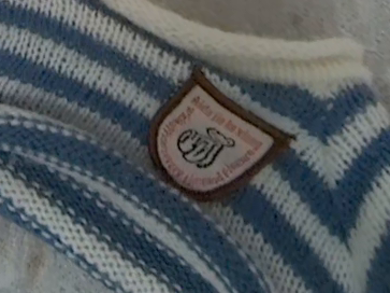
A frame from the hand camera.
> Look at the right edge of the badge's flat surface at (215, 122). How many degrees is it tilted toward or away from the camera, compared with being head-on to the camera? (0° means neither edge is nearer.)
toward by 7°
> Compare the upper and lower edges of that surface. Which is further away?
lower
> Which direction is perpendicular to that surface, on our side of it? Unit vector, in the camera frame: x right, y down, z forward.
[-0.11, 0.73, -0.68]
